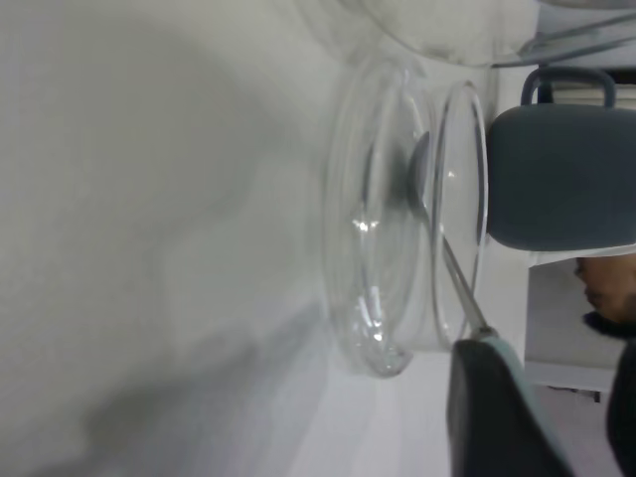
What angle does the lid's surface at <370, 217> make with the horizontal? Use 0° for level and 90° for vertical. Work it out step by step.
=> Normal (right, down, forward): x=0.90, y=0.06, z=-0.44
Up: x=0.91, y=0.05, z=-0.41
Result: 2°
